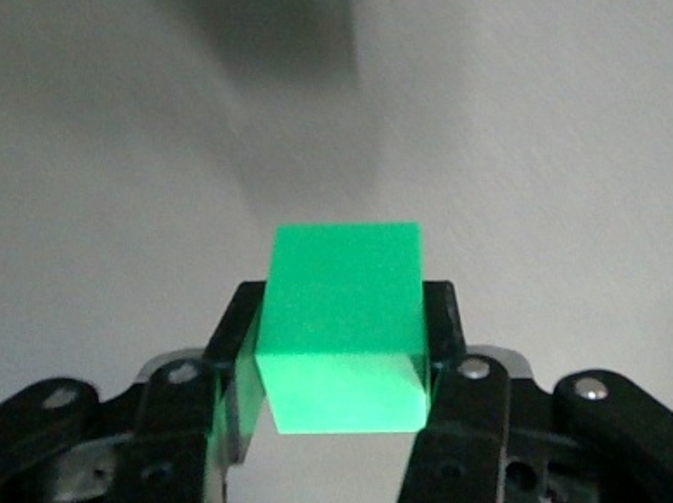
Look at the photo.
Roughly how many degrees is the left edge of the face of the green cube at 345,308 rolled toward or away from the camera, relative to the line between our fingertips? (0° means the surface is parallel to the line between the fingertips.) 0 degrees
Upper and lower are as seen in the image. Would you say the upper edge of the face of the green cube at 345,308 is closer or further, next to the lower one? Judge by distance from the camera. Further
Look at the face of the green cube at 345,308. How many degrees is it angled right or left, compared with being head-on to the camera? Left by 4 degrees
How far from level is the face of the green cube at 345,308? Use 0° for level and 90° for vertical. 86 degrees
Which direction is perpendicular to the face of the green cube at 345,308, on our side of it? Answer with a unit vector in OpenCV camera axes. (-0.07, -0.63, -0.78)
